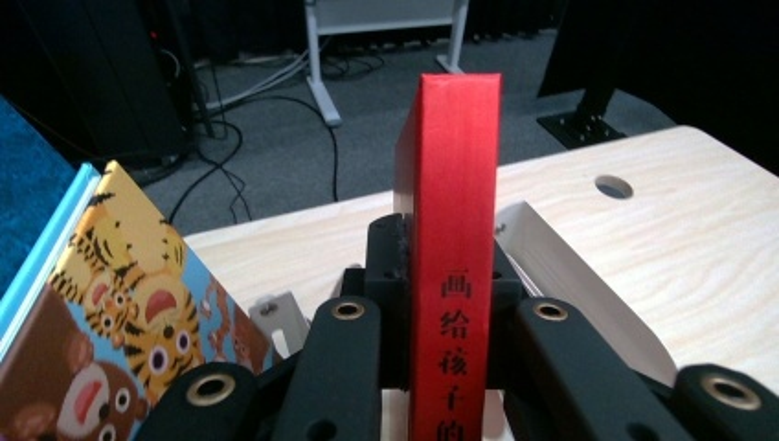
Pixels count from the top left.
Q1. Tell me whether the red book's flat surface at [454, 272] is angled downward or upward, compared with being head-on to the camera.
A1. Down.

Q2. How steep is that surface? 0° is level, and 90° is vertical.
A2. 53 degrees.

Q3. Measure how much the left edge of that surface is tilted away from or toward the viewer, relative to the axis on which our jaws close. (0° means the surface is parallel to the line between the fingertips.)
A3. 1 degree toward.

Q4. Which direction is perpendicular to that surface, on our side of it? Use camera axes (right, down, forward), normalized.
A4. [0.01, 0.15, -0.99]

